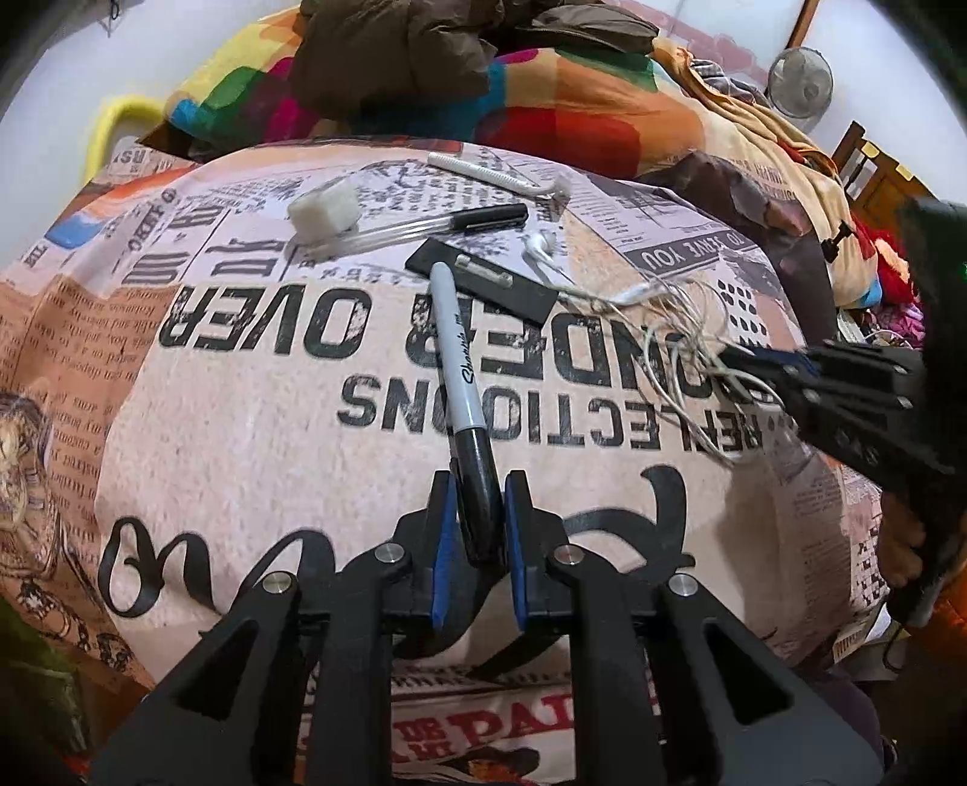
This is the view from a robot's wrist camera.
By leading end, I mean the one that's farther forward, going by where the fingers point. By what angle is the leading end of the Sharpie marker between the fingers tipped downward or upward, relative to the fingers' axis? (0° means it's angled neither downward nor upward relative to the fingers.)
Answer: 46° up
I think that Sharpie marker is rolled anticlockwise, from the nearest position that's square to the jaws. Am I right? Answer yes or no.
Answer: yes
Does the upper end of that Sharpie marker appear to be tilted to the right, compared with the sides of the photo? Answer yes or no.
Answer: no
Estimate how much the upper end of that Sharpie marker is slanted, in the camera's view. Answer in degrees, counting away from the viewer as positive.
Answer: 30
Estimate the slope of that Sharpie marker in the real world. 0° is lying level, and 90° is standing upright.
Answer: 1°
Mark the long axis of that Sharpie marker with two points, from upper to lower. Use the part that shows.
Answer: column 438, row 261 and column 493, row 564
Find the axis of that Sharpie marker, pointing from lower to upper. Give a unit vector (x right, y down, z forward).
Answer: [-0.18, -0.87, 0.46]
